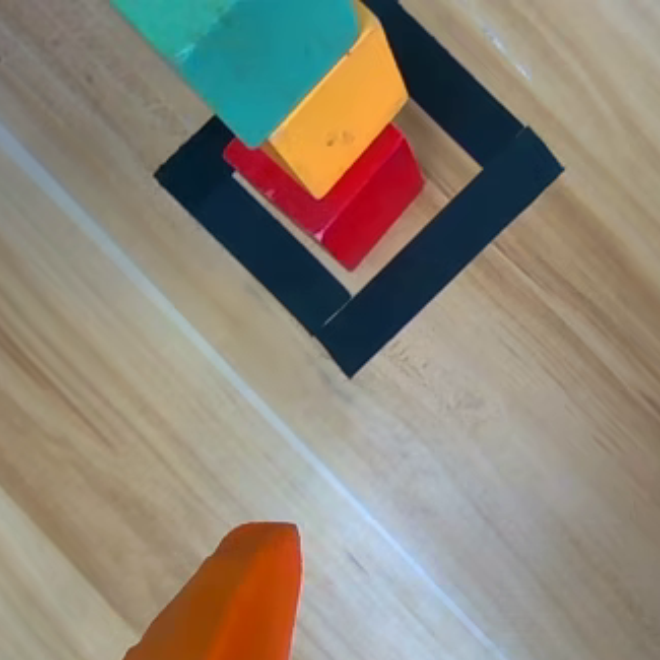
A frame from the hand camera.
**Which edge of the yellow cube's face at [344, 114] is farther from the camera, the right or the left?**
the right edge

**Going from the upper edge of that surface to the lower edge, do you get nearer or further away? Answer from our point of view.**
further away

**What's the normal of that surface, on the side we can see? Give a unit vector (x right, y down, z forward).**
(0.65, 0.64, -0.40)

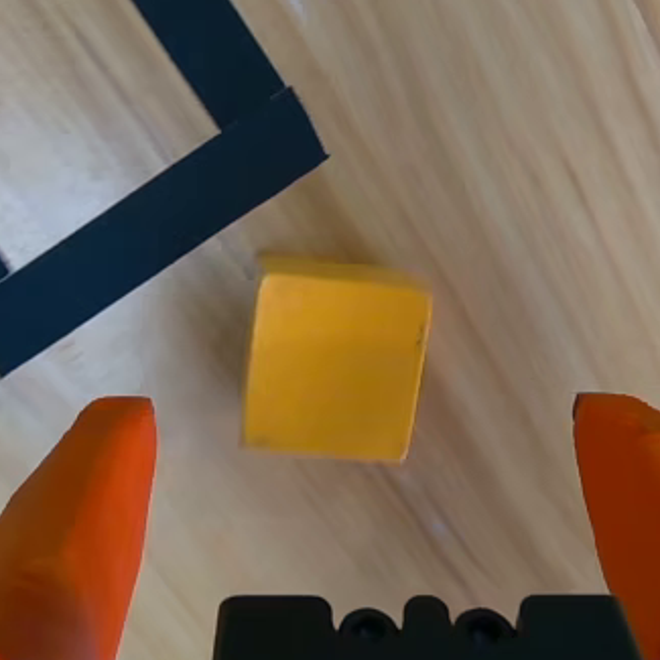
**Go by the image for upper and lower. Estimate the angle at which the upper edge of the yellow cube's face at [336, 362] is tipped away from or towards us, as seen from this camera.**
15° towards us

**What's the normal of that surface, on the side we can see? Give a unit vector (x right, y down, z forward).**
(0.10, 0.21, -0.97)

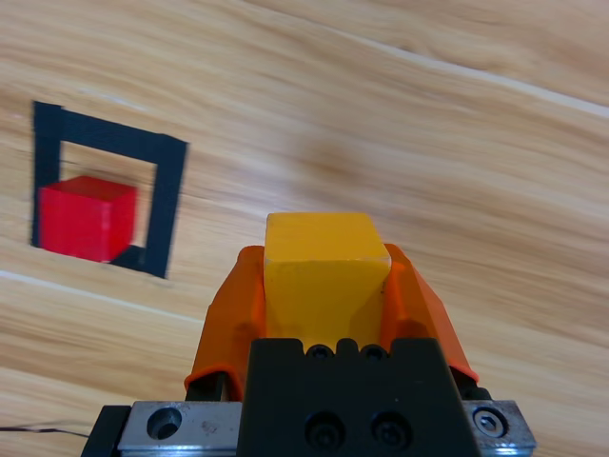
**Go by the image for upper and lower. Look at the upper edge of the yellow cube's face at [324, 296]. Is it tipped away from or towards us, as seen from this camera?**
towards us

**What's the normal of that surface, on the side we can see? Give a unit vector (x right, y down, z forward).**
(0.06, 0.42, -0.90)

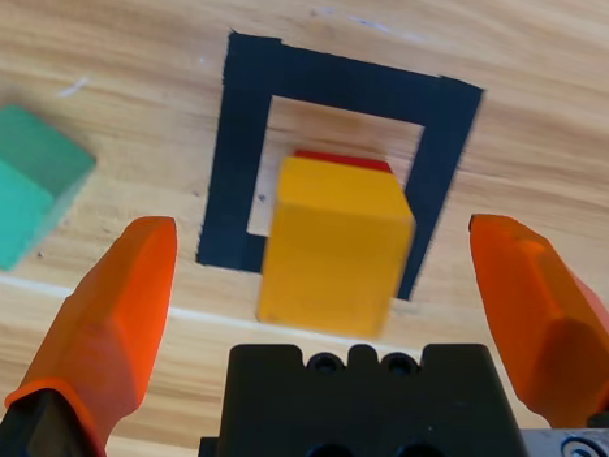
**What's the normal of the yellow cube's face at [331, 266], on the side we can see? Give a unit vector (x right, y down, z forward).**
(-0.02, 0.40, -0.92)

